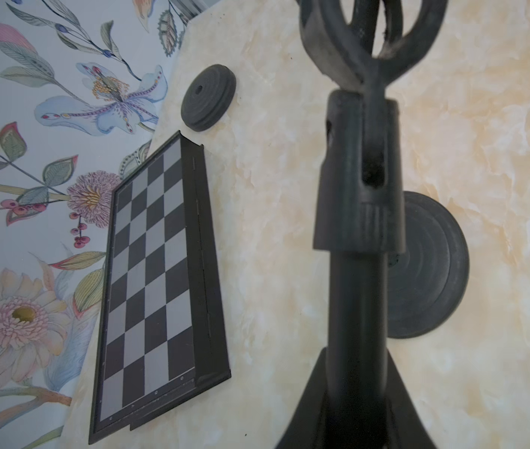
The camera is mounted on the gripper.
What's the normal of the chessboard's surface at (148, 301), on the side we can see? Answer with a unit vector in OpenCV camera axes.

[-0.66, -0.31, -0.69]

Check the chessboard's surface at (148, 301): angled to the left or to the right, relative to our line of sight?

left

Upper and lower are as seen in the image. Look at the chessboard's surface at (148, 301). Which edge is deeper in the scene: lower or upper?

upper

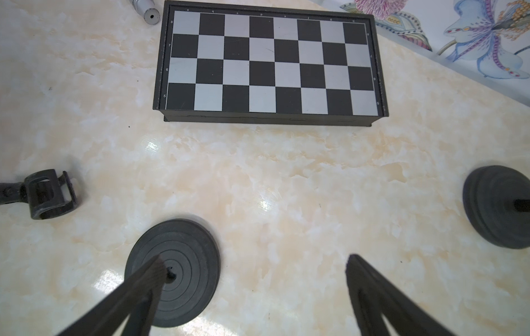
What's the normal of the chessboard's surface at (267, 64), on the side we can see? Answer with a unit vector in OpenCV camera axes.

[0.14, -0.14, -0.98]

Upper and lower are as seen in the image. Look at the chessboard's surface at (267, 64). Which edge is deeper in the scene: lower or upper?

upper

